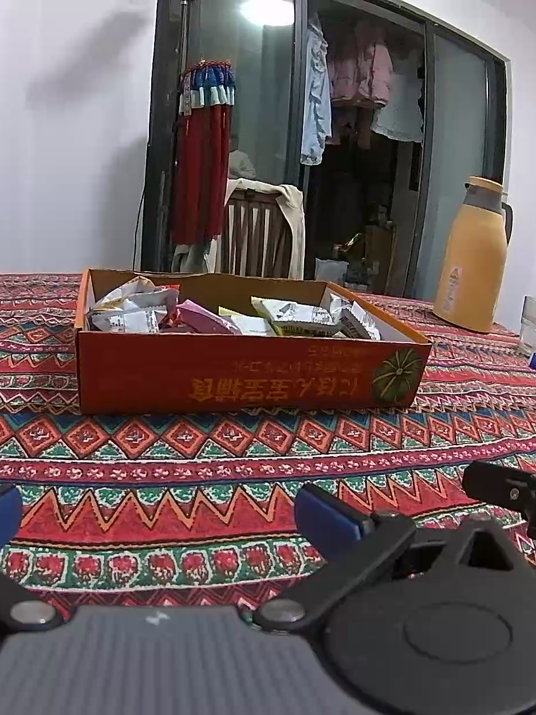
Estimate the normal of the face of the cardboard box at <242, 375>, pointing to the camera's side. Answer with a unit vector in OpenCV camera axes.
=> (0.34, 0.46, -0.82)
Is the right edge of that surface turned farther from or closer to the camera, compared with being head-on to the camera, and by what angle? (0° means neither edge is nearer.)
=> 19° farther
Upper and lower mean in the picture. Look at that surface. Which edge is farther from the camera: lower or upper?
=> lower
